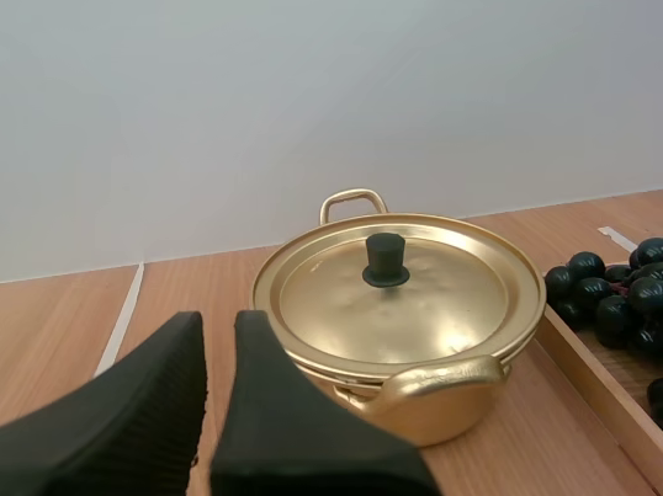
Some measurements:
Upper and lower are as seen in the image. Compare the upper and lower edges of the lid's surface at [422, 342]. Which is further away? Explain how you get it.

Normal (right, down, forward): (-0.09, -0.87, -0.48)
Result: The upper edge.

